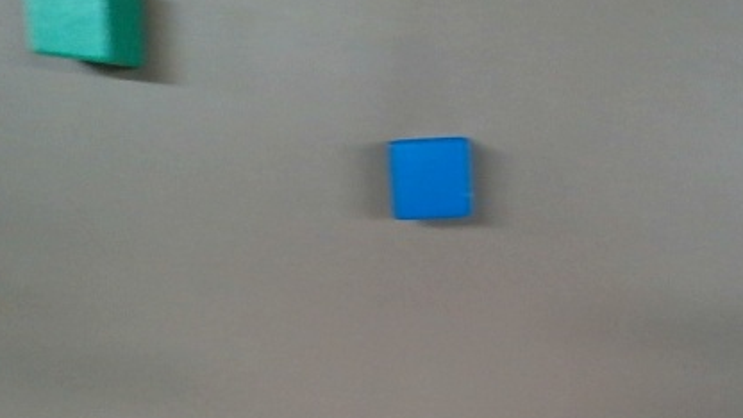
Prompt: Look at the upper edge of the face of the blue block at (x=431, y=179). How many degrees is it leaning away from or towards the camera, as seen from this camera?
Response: 6° towards

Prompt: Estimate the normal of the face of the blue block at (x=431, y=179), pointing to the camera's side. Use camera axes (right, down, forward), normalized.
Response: (-0.16, 0.14, -0.98)

